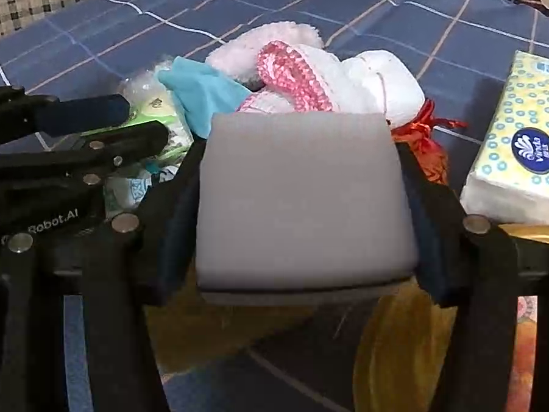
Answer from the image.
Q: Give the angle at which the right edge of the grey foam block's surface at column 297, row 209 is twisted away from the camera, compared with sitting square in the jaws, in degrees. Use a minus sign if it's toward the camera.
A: 3
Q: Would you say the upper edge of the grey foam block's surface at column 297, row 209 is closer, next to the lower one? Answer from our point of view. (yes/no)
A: no
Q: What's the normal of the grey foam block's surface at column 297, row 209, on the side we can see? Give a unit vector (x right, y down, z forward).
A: [0.00, -0.49, -0.87]
